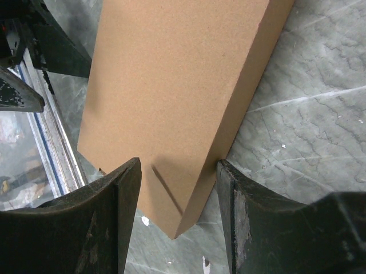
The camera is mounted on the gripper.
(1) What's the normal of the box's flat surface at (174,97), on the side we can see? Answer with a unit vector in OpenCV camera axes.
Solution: [-0.60, 0.10, -0.79]
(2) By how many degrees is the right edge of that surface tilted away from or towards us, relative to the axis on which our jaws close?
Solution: Towards by 36°.
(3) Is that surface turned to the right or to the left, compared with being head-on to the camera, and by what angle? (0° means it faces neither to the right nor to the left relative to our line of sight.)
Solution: Left by 39°.
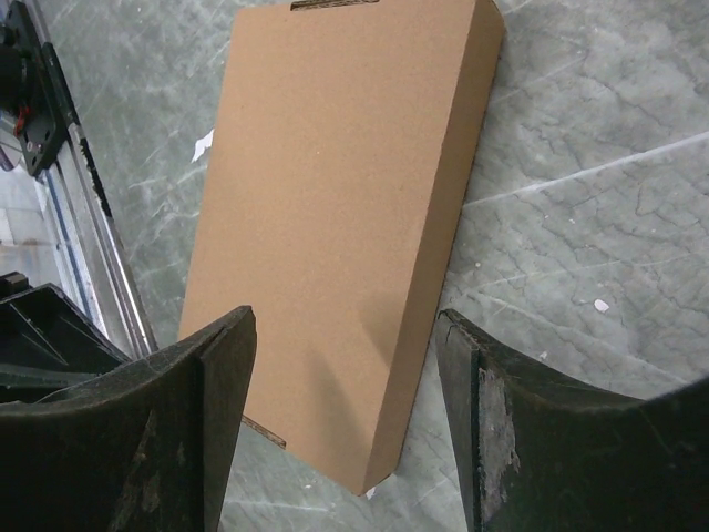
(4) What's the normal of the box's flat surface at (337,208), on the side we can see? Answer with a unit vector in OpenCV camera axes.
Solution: [-0.56, -0.02, -0.83]
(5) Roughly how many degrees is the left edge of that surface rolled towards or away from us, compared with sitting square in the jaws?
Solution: Away by 33°.
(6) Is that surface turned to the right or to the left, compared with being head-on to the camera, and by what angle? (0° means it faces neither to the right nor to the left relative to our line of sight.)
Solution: Left by 36°.
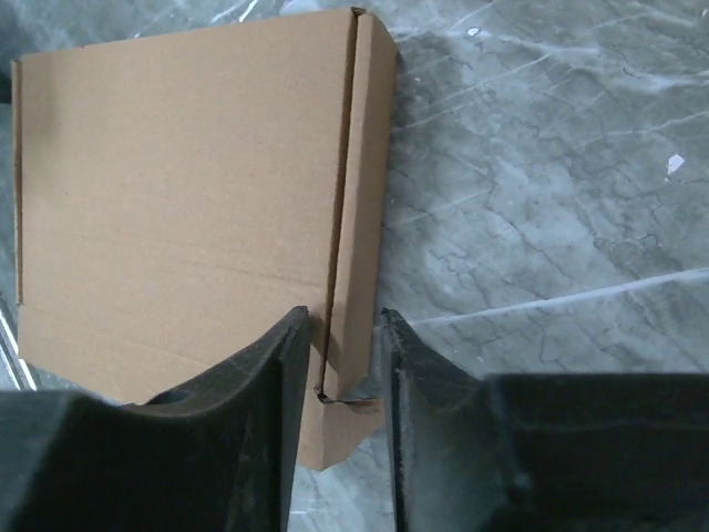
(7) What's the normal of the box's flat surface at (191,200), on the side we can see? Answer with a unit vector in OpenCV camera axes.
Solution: [-0.44, 0.06, -0.90]
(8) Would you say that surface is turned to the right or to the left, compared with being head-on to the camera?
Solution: Left.
